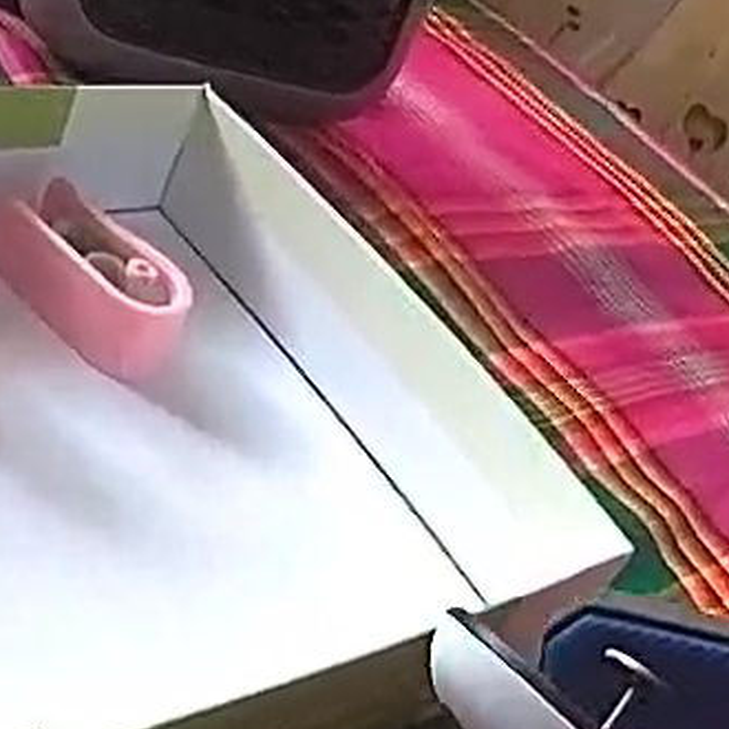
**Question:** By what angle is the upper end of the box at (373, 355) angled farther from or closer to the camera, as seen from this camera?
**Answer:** farther by 28°

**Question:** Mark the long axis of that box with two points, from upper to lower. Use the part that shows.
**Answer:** (158, 121) and (573, 601)

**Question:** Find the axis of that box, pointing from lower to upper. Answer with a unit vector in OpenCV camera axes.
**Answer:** x=-0.59, y=-0.67, z=0.45

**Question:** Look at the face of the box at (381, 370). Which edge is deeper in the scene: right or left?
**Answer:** left

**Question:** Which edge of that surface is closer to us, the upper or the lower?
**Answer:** upper

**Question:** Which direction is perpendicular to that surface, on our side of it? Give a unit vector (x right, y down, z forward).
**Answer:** x=-0.69, y=0.13, z=-0.71

